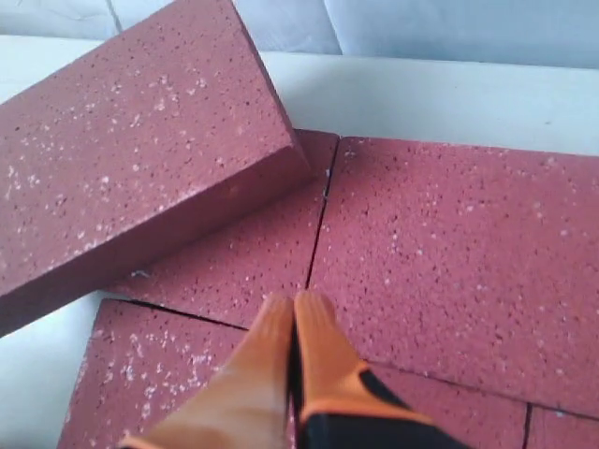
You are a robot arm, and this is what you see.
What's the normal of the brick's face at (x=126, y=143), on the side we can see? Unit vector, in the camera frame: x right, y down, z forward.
(-0.29, -0.25, -0.92)
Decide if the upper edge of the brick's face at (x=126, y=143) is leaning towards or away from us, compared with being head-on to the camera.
Away from us
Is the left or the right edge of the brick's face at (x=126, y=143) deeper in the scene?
The left edge
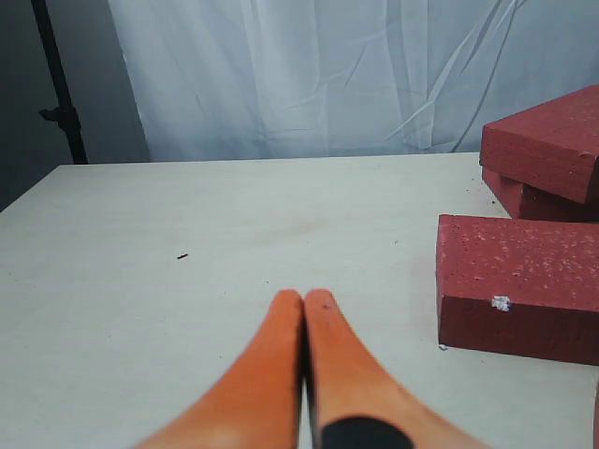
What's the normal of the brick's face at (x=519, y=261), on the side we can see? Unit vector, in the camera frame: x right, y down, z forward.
(-0.05, -0.85, -0.52)
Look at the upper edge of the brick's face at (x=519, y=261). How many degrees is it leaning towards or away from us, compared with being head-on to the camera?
Away from us by 56°
